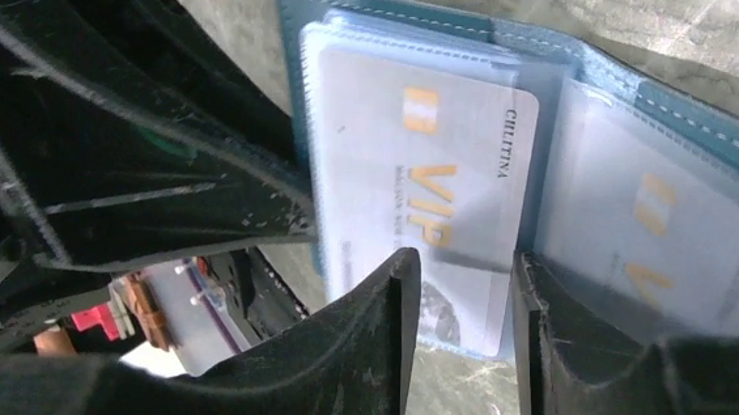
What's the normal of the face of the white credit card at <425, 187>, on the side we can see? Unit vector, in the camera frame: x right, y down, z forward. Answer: x=-0.41, y=0.52, z=-0.75
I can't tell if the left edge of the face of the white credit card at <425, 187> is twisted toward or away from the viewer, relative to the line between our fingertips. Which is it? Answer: Away
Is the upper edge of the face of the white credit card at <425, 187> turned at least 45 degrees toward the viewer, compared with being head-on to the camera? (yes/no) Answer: No
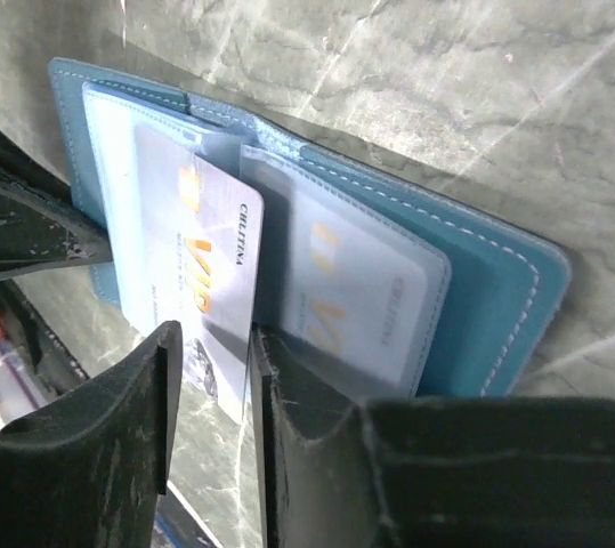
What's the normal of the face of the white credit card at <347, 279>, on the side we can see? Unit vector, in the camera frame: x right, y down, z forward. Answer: x=-0.66, y=0.33, z=-0.68
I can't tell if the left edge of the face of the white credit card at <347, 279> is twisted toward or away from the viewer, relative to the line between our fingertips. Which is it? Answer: Away
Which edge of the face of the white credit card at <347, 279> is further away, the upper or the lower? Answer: Lower
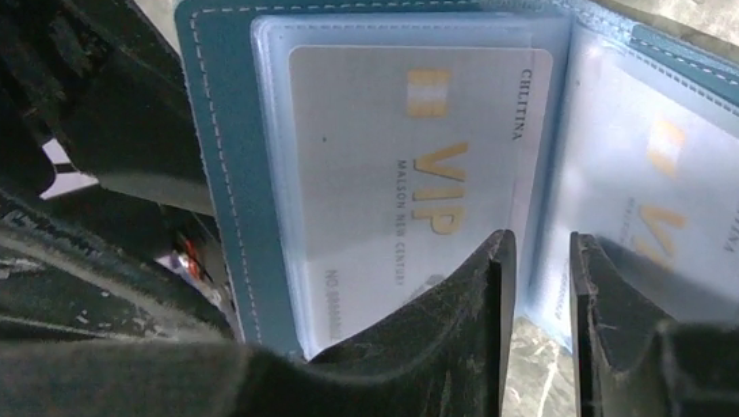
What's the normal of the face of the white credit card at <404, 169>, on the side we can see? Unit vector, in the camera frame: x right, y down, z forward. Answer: x=0.14, y=0.61, z=-0.78
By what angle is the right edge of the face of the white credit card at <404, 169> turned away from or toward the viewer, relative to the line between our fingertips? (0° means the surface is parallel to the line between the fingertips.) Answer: Away by 23 degrees
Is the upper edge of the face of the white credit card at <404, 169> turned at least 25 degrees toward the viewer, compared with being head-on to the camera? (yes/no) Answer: Yes
